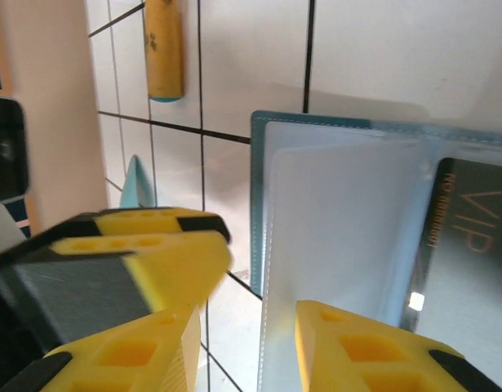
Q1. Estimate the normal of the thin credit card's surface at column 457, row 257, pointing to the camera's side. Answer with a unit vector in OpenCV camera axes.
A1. x=-0.79, y=0.17, z=-0.59

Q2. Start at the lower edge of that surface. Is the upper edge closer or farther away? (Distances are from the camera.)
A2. Closer.

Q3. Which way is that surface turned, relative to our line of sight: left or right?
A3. Left.

